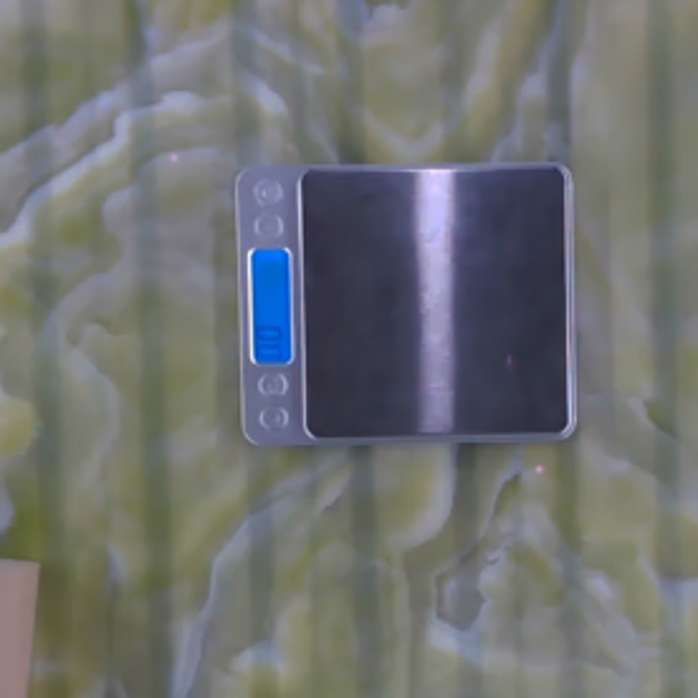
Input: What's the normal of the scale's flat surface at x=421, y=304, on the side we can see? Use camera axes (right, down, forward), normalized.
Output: x=-0.11, y=-0.09, z=-0.99
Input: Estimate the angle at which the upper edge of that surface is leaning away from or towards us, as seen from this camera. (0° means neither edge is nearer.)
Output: Away by 7°
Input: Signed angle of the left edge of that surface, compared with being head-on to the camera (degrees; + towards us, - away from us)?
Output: -3
